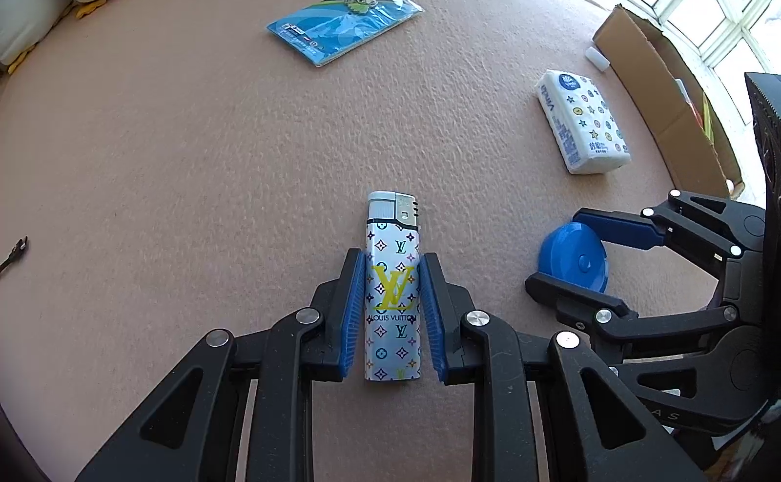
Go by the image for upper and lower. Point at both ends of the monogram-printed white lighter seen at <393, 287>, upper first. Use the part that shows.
<395, 191> and <391, 381>

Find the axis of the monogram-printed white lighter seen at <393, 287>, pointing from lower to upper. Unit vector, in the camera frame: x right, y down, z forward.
[0.02, -0.97, 0.25]

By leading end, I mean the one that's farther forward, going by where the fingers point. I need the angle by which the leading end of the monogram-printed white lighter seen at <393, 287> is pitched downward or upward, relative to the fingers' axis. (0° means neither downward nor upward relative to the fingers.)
Upward by 49 degrees.

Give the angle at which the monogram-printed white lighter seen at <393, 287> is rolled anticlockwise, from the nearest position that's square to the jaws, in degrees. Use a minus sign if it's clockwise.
-1

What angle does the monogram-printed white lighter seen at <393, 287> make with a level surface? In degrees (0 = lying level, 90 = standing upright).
0 degrees.

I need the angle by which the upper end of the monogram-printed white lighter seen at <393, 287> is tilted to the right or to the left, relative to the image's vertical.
To the right by 1 degree.

